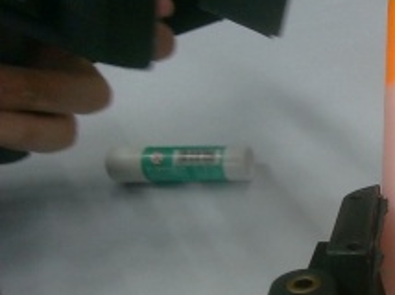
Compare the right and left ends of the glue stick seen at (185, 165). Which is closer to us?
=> Right.
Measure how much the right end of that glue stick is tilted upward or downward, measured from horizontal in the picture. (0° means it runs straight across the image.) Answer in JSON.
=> {"direction": "up", "degrees": 1}
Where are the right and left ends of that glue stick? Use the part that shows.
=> (253, 163) and (106, 166)
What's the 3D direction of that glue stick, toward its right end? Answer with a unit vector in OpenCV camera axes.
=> (0.90, -0.04, -0.44)
